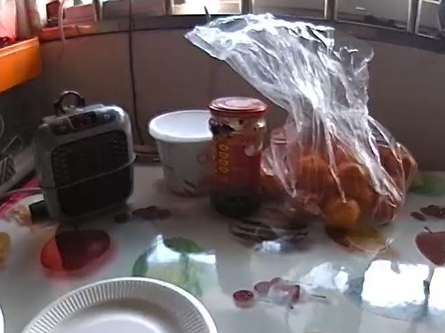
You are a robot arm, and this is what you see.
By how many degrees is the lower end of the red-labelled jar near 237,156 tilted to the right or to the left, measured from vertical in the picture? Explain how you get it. Ends: lower 234,217; upper 240,96
Result: 3 degrees left.
